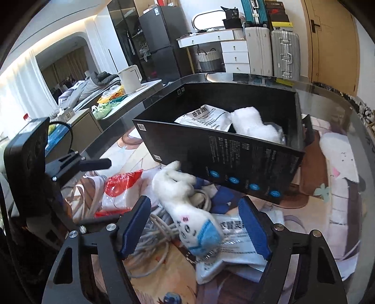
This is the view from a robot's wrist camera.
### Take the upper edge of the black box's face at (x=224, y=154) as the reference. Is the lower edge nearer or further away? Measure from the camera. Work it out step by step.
Normal (right, down, forward): (-0.53, 0.66, -0.53)
Result: further away

